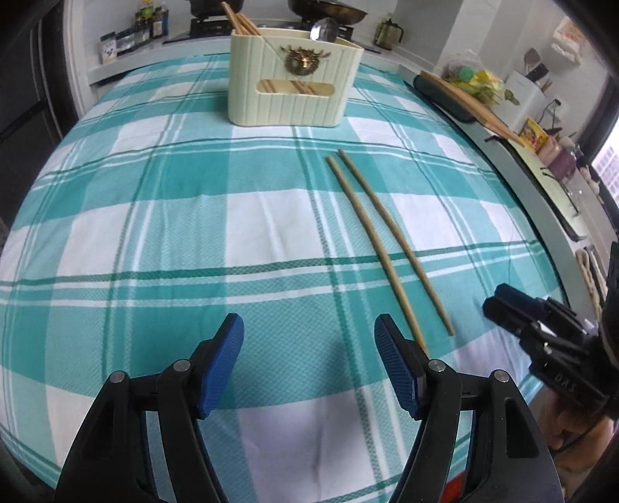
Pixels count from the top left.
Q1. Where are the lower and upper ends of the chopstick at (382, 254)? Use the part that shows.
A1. (426, 358) and (328, 155)

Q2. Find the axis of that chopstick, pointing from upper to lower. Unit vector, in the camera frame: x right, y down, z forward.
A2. [0.29, 0.83, -0.47]

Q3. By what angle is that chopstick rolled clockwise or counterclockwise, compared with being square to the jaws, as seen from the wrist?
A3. Counterclockwise by 23 degrees.

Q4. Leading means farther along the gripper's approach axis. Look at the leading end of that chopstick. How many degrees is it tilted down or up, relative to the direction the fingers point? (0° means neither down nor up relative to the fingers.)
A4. Up by 46 degrees.

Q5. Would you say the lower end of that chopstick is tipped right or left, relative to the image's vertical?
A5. Right.

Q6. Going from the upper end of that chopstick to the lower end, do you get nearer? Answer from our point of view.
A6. Yes.

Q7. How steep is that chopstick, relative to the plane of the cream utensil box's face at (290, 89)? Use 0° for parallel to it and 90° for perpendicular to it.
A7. 87 degrees.

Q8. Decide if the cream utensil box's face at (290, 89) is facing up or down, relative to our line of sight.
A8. Down.

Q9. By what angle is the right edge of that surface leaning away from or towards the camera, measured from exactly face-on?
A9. Away by 11 degrees.

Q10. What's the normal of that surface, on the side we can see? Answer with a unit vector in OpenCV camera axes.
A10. [0.24, 0.85, -0.47]

